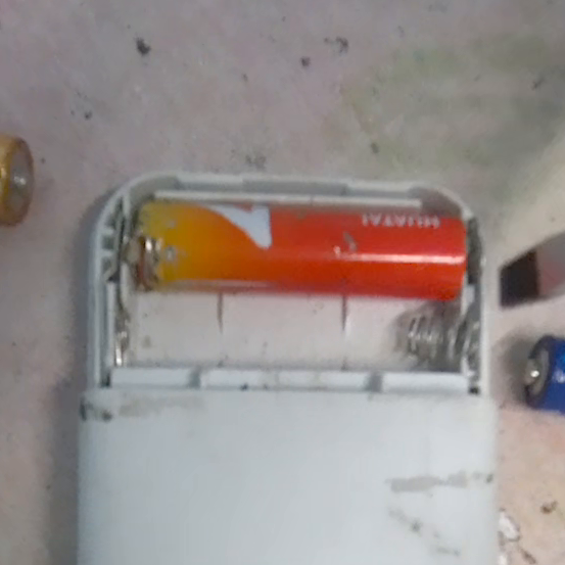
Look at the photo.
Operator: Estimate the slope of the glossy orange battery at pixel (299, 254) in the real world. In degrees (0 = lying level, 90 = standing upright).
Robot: 0 degrees
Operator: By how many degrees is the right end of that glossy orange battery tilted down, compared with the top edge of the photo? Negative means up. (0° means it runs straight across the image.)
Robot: 2
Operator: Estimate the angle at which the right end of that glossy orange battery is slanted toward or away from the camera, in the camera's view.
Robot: away by 4 degrees
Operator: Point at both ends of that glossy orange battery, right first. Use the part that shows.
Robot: (467, 261) and (132, 247)
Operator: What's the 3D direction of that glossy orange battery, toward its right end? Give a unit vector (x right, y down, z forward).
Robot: [1.00, 0.03, 0.04]
